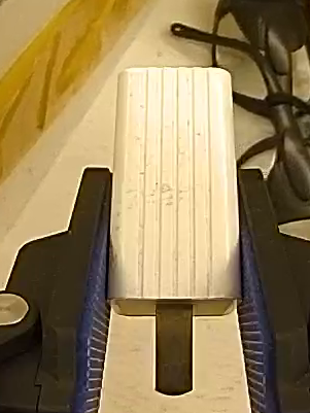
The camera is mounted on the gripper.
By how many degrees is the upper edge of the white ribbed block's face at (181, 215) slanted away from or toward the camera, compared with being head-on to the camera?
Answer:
10° away from the camera
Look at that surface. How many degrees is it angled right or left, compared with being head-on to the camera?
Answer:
4° right
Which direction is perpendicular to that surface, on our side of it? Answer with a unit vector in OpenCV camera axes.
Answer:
[0.02, -0.19, -0.98]
